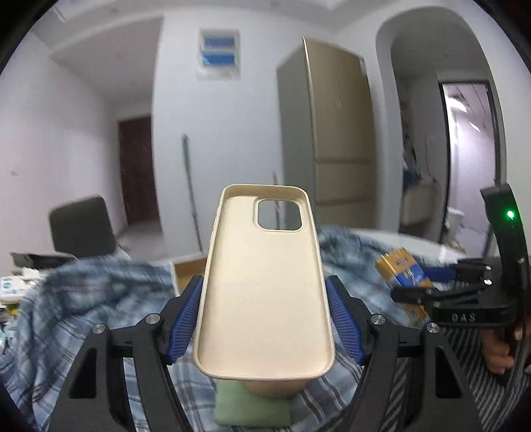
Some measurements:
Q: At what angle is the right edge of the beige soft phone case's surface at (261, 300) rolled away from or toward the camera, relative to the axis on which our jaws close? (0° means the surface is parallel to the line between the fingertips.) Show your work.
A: Normal (right, down, forward): [0.03, -0.72, -0.70]
Line between the fingertips: [1.00, 0.01, 0.01]
Result: 1° away
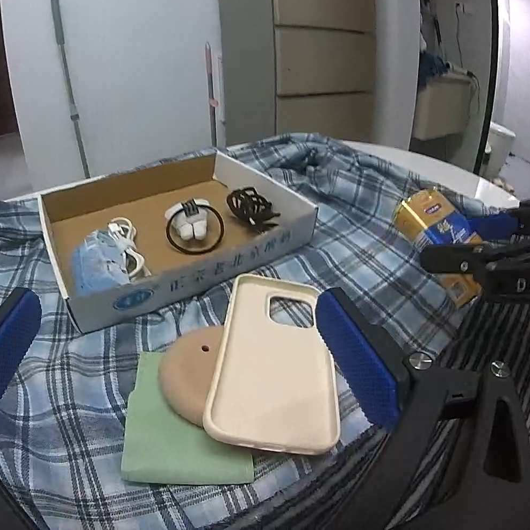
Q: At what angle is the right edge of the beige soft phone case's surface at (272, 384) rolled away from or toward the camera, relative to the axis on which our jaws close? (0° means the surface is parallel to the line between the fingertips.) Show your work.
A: Normal (right, down, forward): [0.22, -0.85, -0.48]
Line between the fingertips: [0.96, -0.02, 0.27]
Result: 6° away
